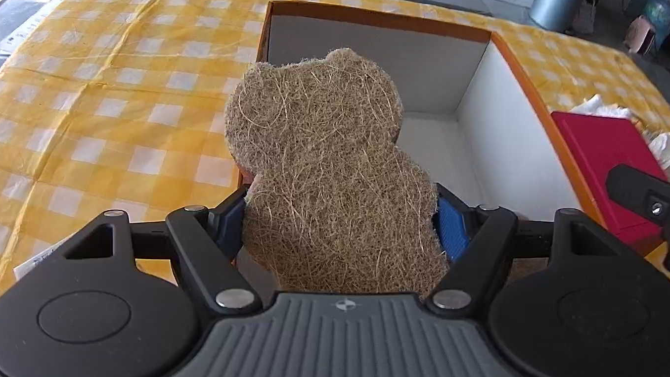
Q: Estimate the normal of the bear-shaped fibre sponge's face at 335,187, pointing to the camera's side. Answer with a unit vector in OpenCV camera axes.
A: x=-0.01, y=-0.32, z=-0.95
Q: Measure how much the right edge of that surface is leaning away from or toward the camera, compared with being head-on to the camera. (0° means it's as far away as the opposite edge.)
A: 0°
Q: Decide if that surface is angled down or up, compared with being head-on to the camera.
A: up
